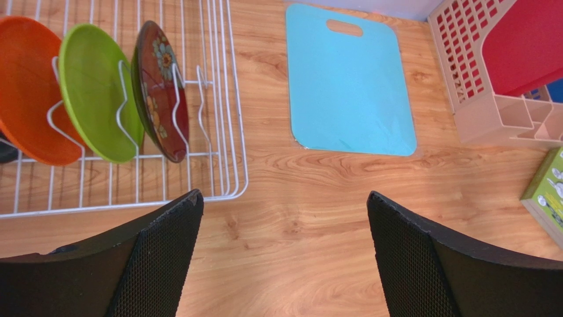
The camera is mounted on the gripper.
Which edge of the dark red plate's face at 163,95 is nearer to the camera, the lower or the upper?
The lower edge.
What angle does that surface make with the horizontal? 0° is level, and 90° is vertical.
70 degrees.
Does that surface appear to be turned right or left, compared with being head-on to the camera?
Right.
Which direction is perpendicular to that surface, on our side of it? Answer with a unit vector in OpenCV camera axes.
(0.99, -0.14, 0.00)
